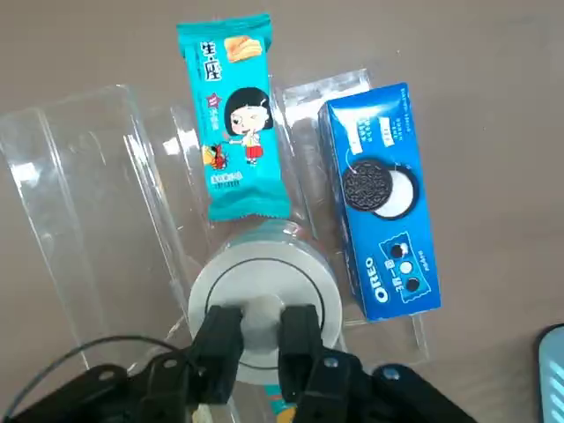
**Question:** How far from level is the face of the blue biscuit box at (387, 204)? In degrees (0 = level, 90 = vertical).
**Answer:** 2°

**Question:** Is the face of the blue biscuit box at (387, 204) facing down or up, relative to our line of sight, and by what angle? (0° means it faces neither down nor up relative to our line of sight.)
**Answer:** 7° down

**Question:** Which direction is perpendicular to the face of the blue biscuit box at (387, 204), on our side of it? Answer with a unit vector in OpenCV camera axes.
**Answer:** (-0.01, 0.13, -0.99)

